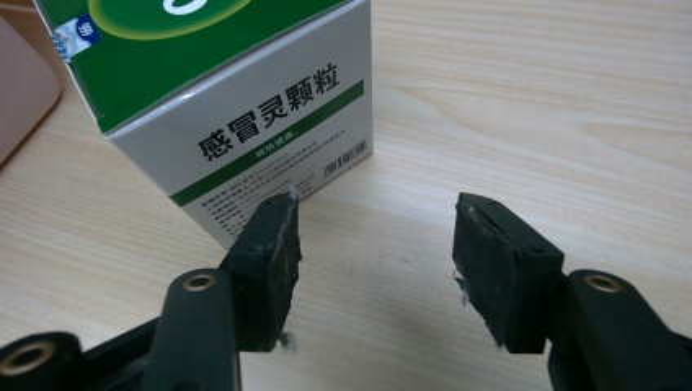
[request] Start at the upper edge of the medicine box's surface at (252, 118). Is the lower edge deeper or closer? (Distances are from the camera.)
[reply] Deeper.
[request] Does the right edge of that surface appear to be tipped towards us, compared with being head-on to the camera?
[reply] Nope.
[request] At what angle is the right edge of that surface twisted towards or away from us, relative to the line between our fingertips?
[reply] Away by 37°.
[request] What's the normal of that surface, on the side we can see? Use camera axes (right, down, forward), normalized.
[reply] [0.60, 0.68, -0.42]
